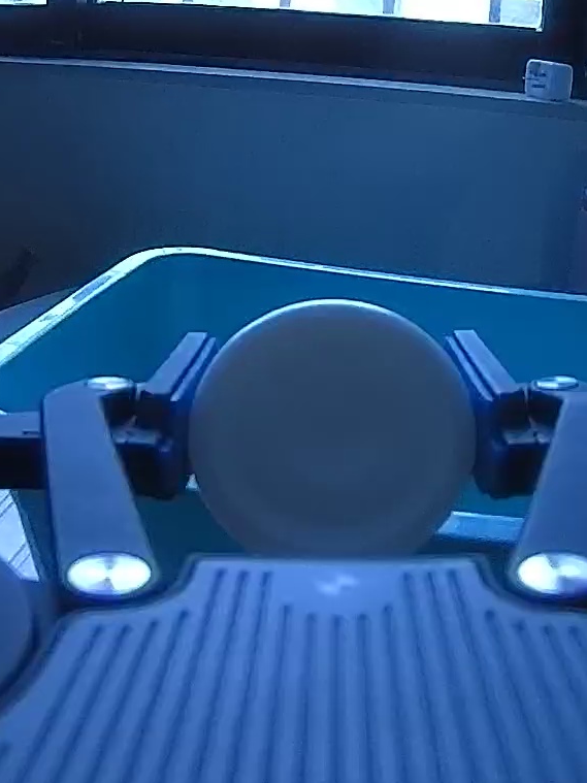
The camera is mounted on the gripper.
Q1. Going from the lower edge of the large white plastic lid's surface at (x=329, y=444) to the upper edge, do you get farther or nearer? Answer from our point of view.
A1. Nearer

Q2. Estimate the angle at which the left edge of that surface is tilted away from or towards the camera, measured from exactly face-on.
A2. Away by 2°

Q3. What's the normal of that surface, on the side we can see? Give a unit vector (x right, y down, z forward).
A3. (-0.09, 0.11, -0.99)

